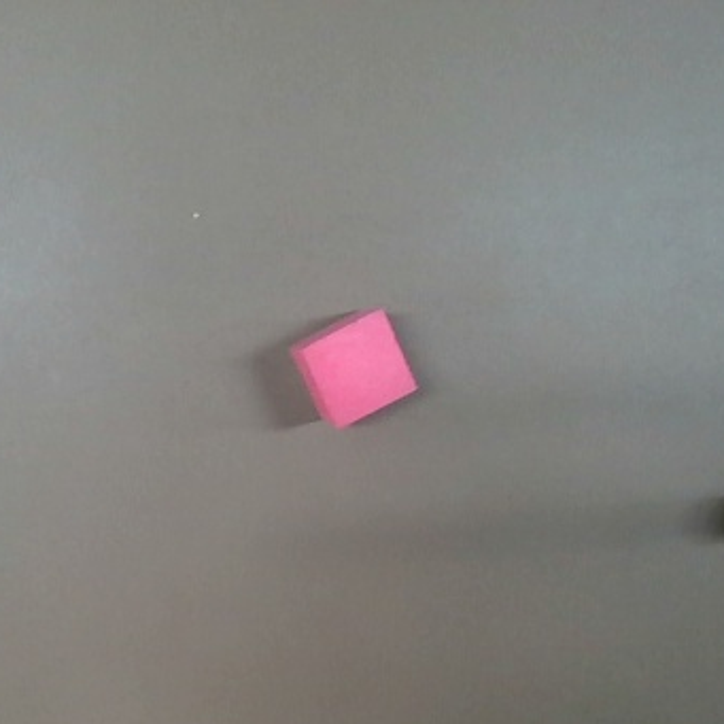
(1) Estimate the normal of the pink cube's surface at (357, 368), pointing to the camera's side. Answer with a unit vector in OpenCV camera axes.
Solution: [0.20, 0.05, -0.98]
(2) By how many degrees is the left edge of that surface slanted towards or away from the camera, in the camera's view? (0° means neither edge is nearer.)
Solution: Towards by 12 degrees.
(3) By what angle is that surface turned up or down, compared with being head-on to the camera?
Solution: Down by 3 degrees.
